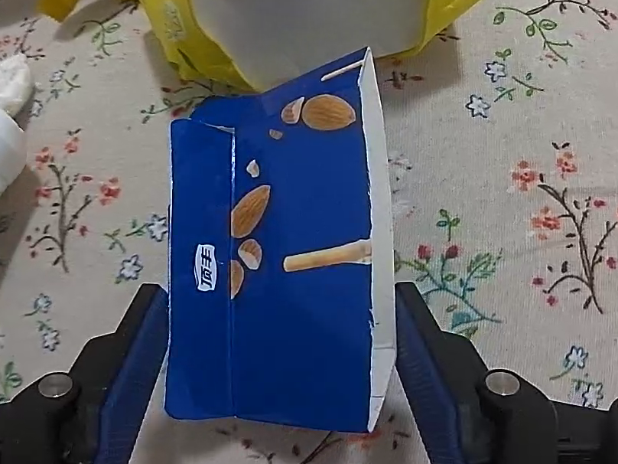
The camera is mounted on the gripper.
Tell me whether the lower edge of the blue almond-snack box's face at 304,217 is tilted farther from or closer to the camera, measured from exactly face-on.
closer
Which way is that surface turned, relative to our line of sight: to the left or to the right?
left
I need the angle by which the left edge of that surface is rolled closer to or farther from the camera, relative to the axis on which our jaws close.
35 degrees farther
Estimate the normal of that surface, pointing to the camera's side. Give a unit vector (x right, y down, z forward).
[-0.51, -0.19, -0.84]
